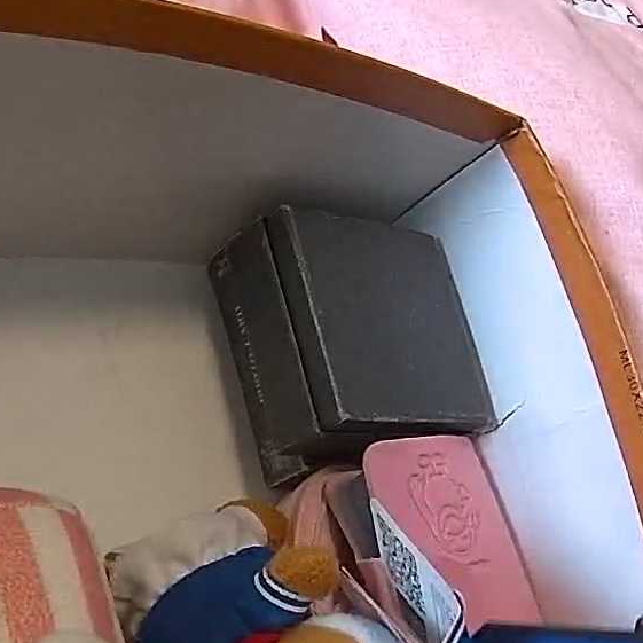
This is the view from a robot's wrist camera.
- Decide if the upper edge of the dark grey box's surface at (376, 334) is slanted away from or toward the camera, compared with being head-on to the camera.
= away
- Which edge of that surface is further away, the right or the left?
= right
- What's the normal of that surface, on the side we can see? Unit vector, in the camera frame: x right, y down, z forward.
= [0.60, -0.44, -0.67]
